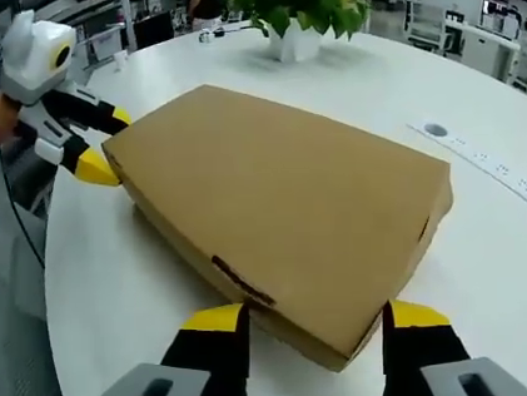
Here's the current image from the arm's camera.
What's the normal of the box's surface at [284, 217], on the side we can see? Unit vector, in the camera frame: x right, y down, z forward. (-0.12, -0.70, -0.70)
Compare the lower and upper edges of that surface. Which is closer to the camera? lower
